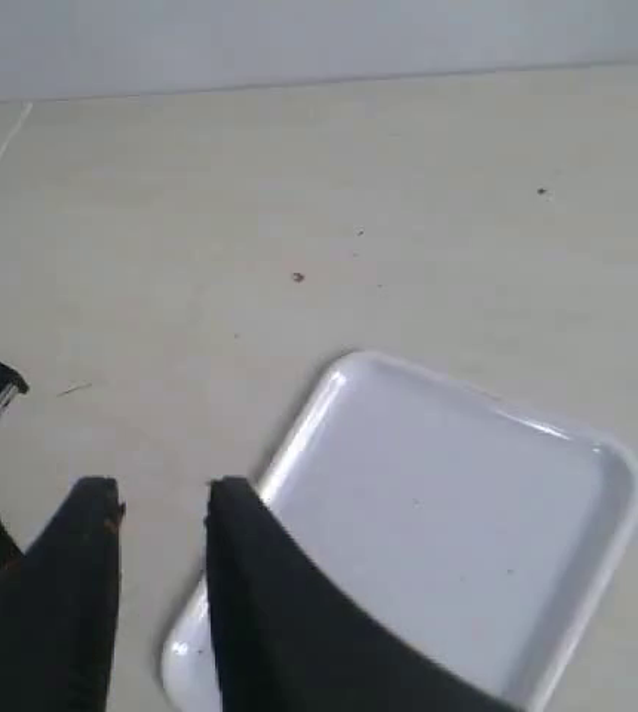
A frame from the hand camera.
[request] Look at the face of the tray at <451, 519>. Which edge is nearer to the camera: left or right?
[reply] the right edge
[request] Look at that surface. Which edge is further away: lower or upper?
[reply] the upper edge
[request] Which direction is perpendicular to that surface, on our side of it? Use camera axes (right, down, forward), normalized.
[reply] x=-0.41, y=-0.45, z=-0.79
